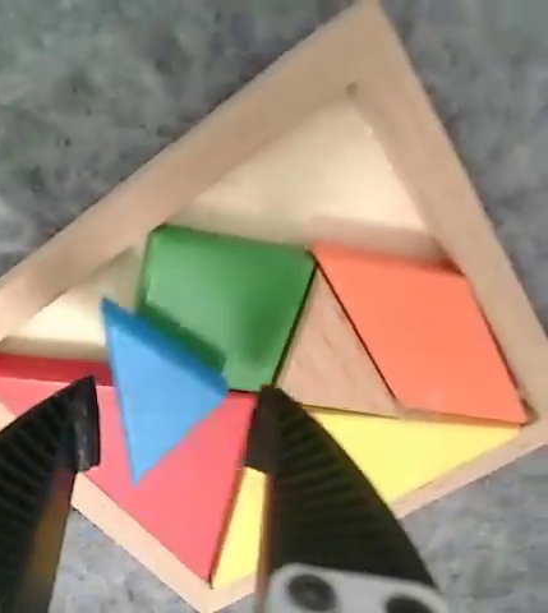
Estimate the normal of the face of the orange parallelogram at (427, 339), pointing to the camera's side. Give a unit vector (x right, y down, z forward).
[0.17, 0.50, -0.85]
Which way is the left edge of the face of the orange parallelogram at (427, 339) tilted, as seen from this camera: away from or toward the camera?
toward the camera
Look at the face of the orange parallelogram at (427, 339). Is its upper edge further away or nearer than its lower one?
nearer
